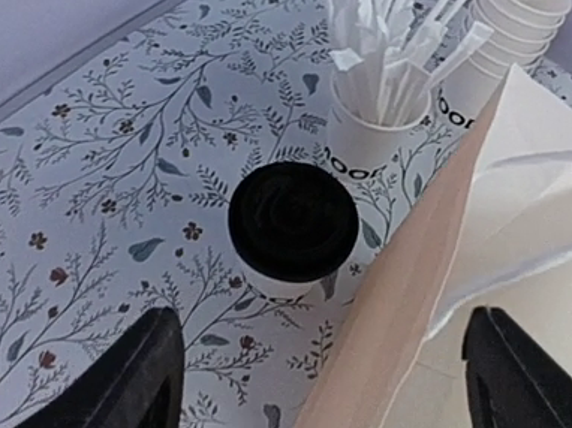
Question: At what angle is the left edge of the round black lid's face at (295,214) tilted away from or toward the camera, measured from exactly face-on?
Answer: Toward by 8 degrees

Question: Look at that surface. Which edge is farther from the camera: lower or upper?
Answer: Upper

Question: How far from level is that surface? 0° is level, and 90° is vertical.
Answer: 3 degrees

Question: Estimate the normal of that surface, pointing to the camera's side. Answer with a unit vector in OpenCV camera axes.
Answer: (0.11, -0.40, -0.91)

